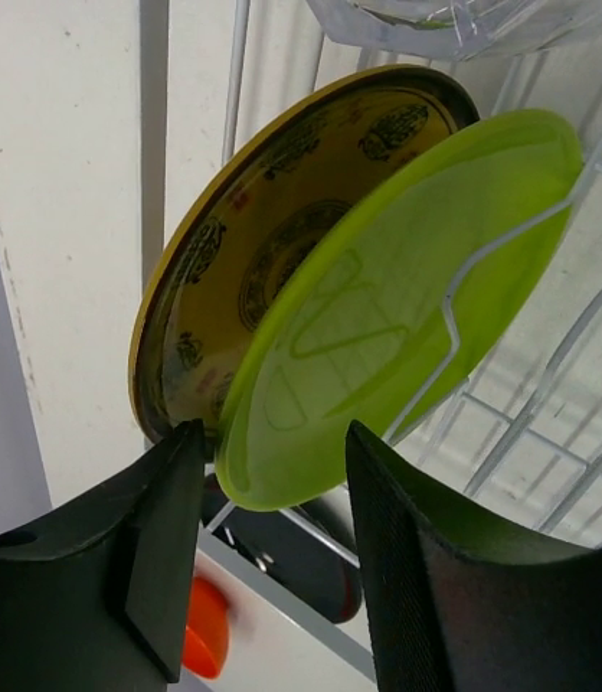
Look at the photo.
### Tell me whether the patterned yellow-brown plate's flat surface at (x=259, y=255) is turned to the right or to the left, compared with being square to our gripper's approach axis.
Right

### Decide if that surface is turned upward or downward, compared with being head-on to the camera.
Down

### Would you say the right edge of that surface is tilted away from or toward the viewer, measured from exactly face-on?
Away

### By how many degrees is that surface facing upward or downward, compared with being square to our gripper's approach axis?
3° down

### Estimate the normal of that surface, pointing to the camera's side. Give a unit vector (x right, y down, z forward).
[0.66, 0.61, -0.44]

